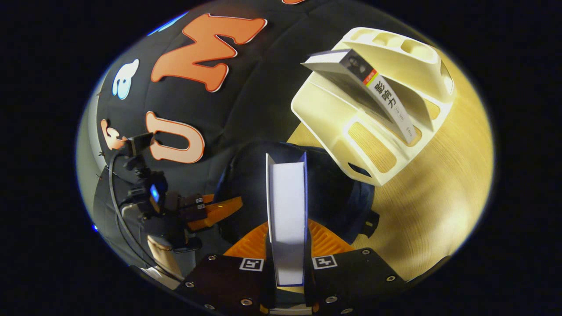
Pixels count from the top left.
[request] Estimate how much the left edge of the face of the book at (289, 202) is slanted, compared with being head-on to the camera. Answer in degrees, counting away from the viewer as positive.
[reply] 0
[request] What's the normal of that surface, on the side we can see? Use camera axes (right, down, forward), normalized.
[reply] (-0.06, -0.22, -0.97)
